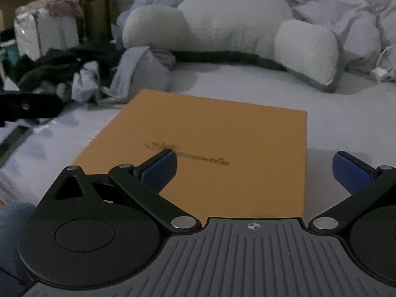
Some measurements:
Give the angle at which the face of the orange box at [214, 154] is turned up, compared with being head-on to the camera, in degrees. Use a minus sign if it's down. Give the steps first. Normal (right, down, forward): [-0.10, -0.72, -0.69]
Result: 45
